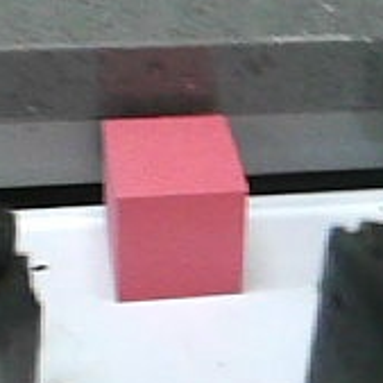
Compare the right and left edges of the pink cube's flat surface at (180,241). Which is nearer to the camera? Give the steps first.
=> Normal (right, down, forward): x=0.13, y=0.61, z=-0.78
Result: Left
